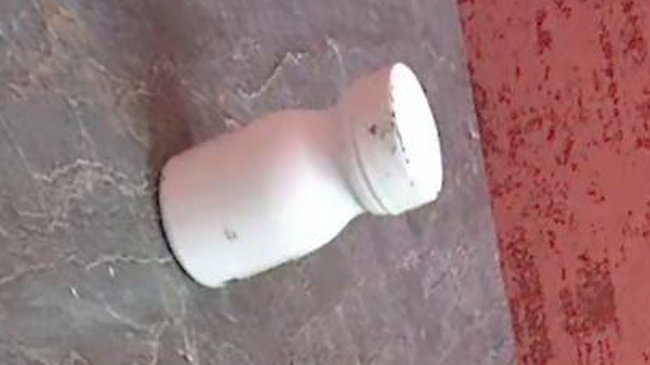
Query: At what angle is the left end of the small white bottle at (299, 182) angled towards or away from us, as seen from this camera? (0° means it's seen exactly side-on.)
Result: away by 24 degrees
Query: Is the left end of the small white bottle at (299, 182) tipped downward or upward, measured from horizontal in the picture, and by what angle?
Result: down by 24 degrees
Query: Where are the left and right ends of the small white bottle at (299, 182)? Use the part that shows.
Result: (168, 241) and (434, 121)
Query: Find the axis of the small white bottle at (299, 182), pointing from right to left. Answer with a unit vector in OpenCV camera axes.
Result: x=-0.86, y=0.33, z=0.38
